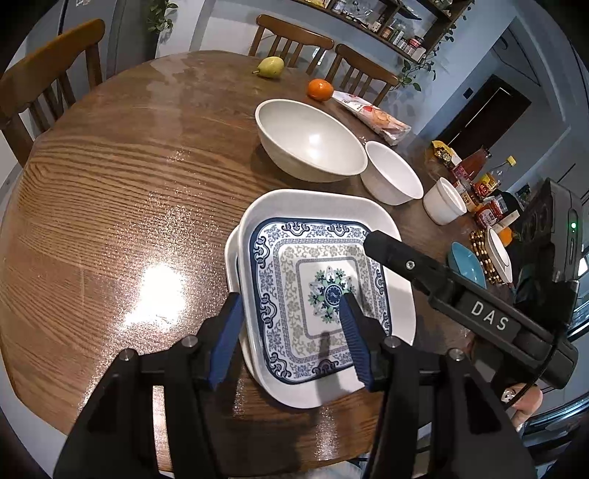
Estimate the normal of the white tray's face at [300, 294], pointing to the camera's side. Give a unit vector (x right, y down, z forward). (0.41, -0.27, -0.87)
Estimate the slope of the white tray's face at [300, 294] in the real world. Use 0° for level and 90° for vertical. 15 degrees
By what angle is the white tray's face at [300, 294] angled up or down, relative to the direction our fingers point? 32 degrees up
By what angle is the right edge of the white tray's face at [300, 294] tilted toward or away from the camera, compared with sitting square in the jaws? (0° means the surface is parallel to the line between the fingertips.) 24 degrees away
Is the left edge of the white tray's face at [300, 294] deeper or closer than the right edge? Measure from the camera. closer
